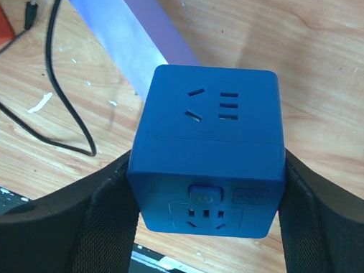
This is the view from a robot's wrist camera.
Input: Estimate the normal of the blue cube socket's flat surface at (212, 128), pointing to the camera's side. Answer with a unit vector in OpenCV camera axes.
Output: (-0.06, -0.57, -0.82)
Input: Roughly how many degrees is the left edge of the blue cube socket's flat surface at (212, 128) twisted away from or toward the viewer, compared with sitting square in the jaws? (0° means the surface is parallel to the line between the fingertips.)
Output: 3 degrees toward the viewer.
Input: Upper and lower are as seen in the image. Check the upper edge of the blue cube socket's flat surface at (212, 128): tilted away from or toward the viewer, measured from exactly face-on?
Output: Away from the viewer.
